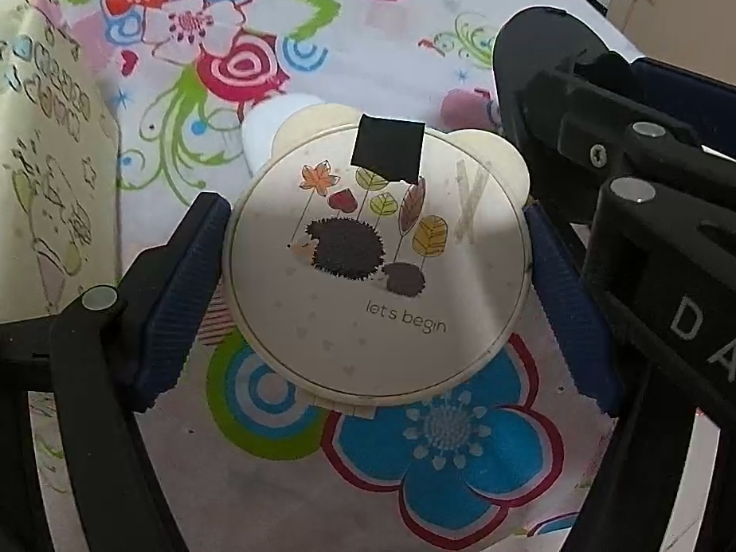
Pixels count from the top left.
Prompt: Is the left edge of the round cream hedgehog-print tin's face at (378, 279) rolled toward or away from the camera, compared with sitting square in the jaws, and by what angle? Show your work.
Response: Normal (right, down, forward): x=-0.01, y=-0.25, z=-0.97
Line between the fingertips: x=1.00, y=0.00, z=0.01
Result: 1° away from the camera.

